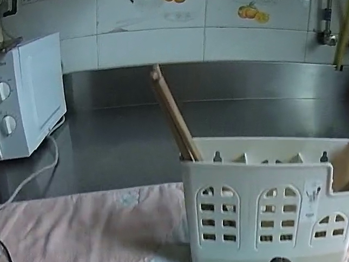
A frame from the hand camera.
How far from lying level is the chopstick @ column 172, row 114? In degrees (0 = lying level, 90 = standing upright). 67 degrees.
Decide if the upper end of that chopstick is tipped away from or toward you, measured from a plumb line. Toward.
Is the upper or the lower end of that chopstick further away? Lower.
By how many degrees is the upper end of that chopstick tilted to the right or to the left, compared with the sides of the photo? Left by 24 degrees.
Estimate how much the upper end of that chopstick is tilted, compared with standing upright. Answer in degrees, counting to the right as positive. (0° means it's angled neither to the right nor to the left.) -19
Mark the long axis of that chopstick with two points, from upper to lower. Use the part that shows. column 151, row 66 and column 195, row 163
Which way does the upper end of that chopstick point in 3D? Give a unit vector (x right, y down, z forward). [-0.37, -0.76, -0.53]
